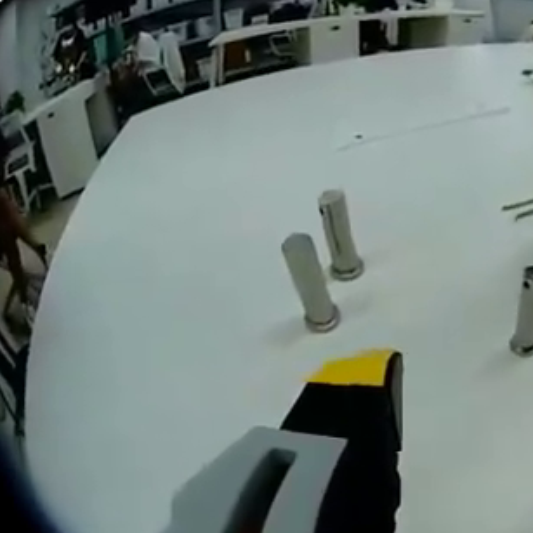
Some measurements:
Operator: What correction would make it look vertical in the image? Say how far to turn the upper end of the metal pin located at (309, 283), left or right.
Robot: Turn it right by 19 deg
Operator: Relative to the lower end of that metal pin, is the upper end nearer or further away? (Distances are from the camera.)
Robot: Nearer
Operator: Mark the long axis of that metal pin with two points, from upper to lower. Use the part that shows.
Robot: (294, 234) and (328, 331)
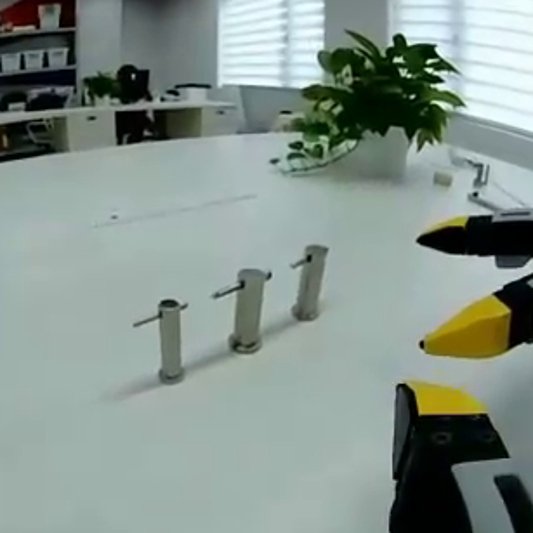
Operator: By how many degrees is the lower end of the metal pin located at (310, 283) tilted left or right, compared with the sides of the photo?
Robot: Left by 8 deg
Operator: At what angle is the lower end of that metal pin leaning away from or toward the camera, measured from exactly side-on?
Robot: Away by 28 deg
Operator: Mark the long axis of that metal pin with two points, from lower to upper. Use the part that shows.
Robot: (304, 321) and (315, 245)
